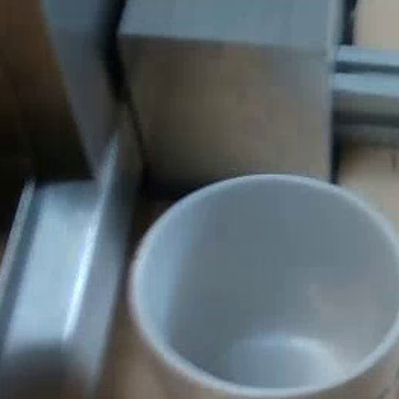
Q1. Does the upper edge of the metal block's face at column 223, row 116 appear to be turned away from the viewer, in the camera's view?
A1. No.

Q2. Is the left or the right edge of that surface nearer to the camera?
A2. Right.

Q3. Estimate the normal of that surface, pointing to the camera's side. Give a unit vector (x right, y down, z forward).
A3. [-0.11, 0.75, -0.65]

